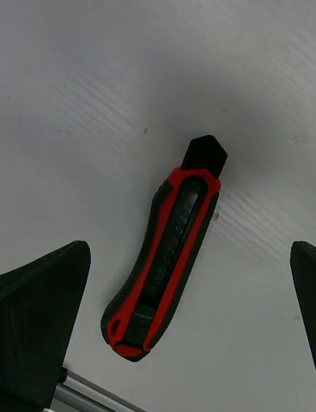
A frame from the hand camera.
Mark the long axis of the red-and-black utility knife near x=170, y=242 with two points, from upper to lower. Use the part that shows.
x=216, y=138 and x=119, y=356

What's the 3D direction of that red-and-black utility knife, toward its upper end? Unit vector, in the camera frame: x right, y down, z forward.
x=0.35, y=-0.86, z=-0.38

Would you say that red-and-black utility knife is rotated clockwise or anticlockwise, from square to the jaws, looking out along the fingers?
clockwise

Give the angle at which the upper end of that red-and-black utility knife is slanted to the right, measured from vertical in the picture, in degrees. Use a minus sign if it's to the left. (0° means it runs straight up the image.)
24

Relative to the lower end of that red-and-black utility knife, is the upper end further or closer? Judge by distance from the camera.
closer

